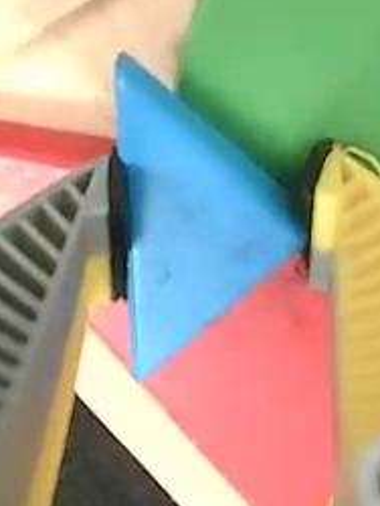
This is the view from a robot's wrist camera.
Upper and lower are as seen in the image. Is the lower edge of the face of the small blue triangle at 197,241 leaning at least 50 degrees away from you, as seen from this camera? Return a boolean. false
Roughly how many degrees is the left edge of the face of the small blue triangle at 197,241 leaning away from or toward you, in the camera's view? away by 4 degrees
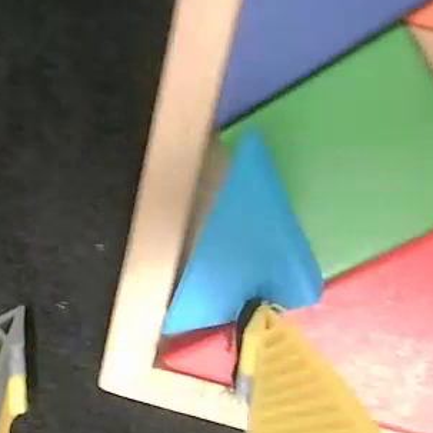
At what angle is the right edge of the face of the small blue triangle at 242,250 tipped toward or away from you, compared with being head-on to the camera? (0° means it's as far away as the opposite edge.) toward by 7 degrees
